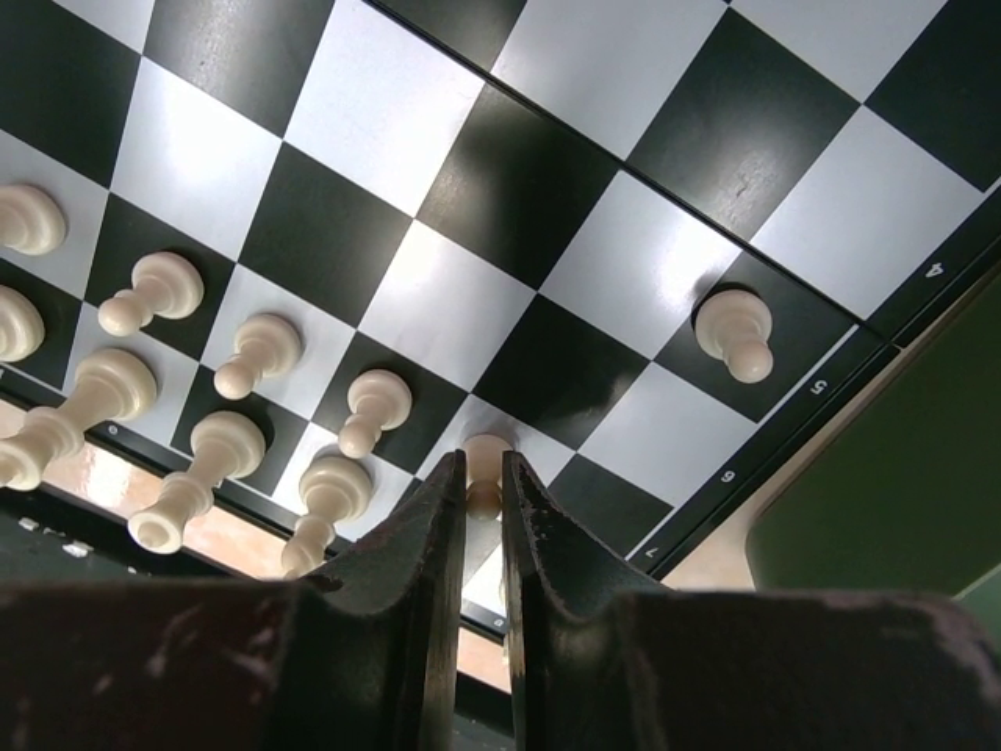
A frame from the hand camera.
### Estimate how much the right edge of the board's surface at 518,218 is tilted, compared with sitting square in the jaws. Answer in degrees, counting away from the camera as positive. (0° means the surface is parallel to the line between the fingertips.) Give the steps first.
Normal (right, down, forward): [-0.11, 0.47, -0.88]
Line between the fingertips: [1.00, 0.01, 0.01]
Result: -7

